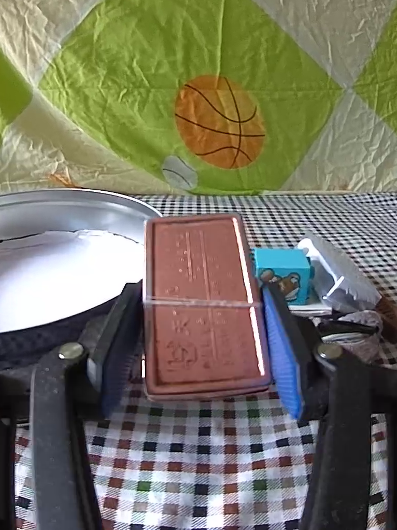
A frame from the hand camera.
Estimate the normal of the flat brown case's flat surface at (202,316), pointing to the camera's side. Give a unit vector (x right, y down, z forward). x=0.02, y=-0.53, z=-0.85
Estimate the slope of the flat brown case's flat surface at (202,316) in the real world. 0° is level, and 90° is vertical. 29°
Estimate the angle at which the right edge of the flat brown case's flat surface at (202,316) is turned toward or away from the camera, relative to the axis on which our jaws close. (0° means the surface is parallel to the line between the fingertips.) away from the camera by 1°
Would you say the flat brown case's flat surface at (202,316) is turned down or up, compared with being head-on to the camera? up
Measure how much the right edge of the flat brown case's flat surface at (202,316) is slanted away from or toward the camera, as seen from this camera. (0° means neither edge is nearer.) away from the camera by 2°
